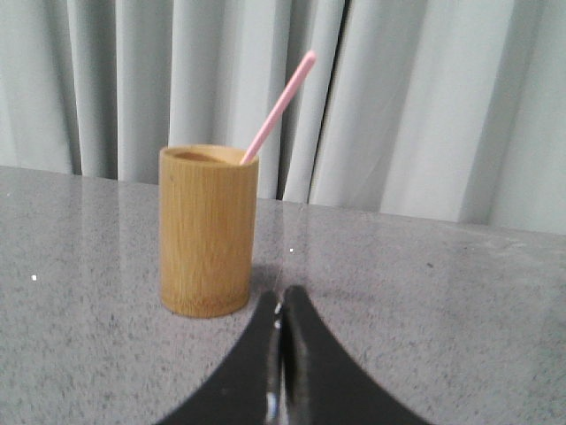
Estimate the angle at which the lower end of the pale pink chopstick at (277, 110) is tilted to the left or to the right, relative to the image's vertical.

Left by 32 degrees

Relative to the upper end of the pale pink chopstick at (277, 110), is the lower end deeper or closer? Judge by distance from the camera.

Deeper

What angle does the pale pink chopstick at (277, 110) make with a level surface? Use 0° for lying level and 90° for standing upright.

60 degrees

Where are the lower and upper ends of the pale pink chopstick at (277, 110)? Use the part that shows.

(242, 165) and (314, 52)

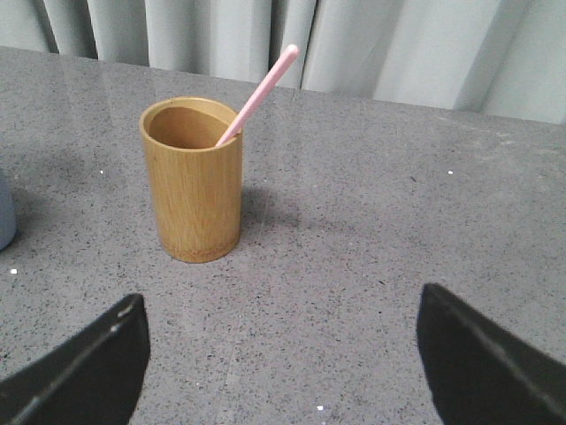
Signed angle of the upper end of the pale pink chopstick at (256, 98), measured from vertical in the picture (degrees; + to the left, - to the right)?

-38

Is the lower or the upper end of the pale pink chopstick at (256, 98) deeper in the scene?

Lower

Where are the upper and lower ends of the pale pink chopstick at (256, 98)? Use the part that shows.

(297, 46) and (218, 147)

